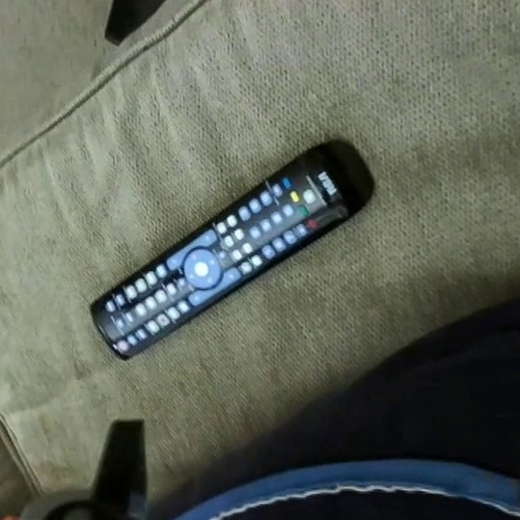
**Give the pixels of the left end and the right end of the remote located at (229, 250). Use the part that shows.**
(103, 339) and (361, 157)

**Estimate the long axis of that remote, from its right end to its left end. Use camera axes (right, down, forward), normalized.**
(-0.77, 0.51, 0.39)

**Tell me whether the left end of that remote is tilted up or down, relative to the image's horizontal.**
down

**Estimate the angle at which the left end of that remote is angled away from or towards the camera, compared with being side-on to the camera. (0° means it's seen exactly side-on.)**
26° away

